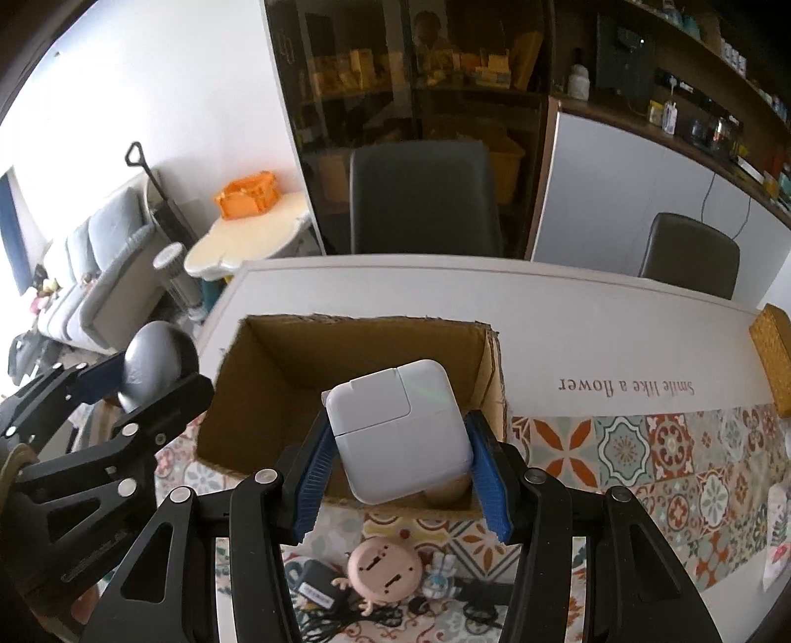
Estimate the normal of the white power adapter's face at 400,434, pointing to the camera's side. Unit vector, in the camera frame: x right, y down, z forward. (-0.01, -0.36, -0.93)
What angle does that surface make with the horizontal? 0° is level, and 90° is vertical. 20 degrees
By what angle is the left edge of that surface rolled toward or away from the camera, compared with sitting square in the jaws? 0 degrees
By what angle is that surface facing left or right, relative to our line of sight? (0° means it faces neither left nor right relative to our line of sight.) 0 degrees
